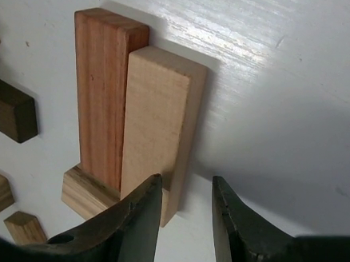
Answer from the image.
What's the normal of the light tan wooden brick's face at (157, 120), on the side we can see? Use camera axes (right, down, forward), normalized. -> (-0.49, 0.43, -0.76)
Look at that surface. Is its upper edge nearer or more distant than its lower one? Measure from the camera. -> Nearer.
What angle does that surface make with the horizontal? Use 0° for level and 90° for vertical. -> 2°.
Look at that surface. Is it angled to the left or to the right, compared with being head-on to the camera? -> To the left.
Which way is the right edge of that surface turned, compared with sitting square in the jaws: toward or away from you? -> Toward me.
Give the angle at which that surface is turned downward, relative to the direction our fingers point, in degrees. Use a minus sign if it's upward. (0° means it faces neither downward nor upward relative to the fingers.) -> -20
